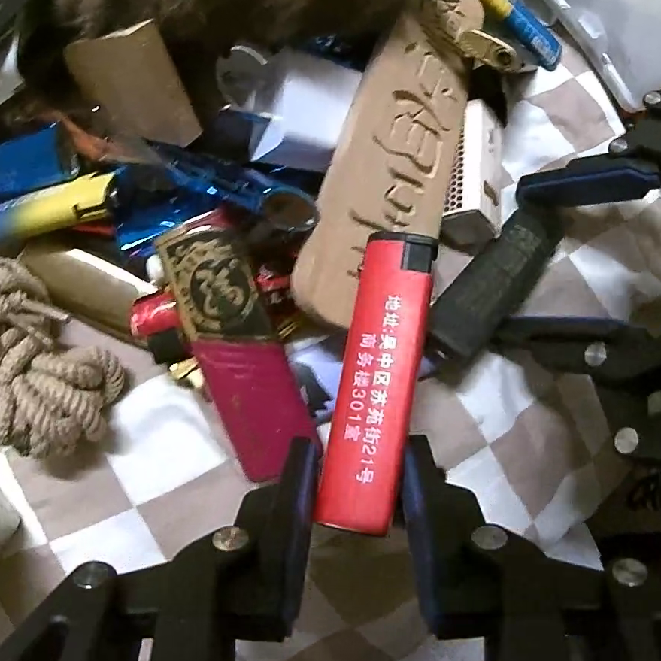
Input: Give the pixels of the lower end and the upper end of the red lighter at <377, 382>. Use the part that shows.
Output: <352, 532> and <400, 231>
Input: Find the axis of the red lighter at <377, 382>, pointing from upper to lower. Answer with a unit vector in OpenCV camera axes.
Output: x=-0.17, y=0.98, z=-0.12
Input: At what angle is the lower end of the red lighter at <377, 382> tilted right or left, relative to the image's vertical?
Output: 9 degrees left
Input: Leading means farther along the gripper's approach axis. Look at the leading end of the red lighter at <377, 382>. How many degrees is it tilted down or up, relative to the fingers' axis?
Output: 68 degrees up
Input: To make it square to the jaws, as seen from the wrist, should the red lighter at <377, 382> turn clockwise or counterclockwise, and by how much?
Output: turn it 10 degrees counterclockwise
